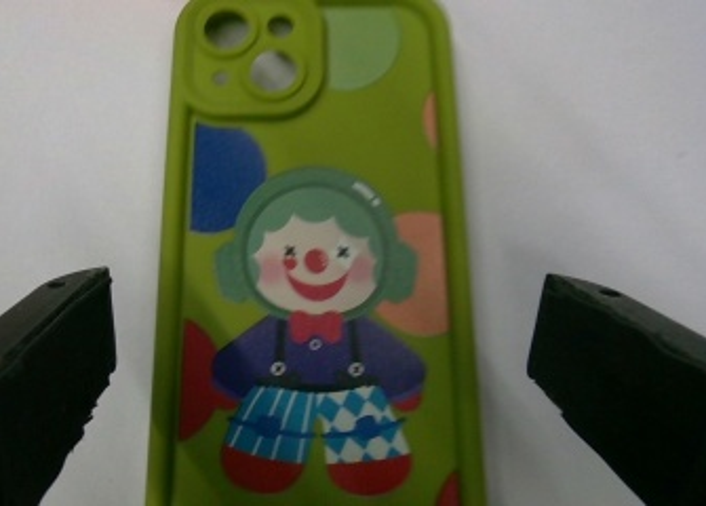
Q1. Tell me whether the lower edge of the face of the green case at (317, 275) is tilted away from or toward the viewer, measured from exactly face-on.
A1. Toward

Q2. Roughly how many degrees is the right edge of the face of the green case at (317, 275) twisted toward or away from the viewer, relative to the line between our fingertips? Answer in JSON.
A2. {"direction": "toward", "degrees": 3}

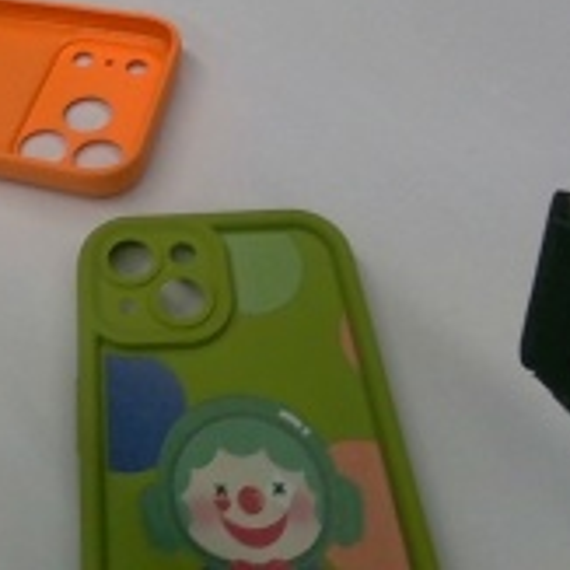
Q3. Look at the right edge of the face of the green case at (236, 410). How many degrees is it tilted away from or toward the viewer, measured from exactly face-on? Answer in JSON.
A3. {"direction": "away", "degrees": 7}

